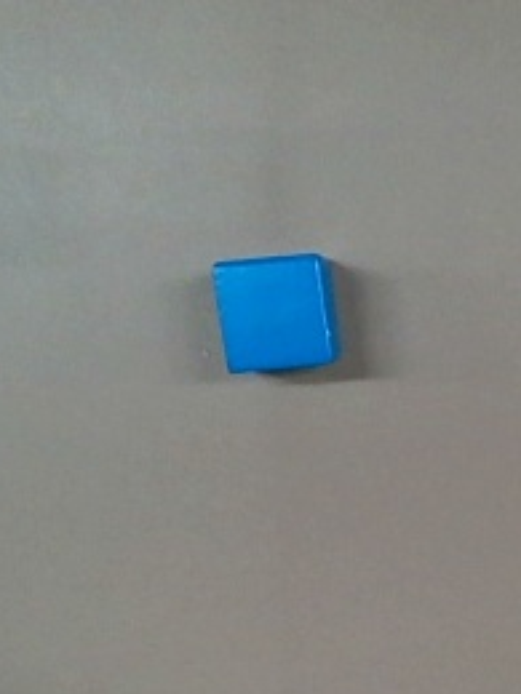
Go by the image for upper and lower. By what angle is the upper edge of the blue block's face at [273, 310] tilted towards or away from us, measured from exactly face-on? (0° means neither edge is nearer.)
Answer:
towards by 2°
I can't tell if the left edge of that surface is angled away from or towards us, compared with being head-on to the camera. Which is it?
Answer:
away
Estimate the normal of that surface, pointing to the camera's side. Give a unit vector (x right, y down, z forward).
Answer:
x=-0.22, y=0.07, z=-0.97
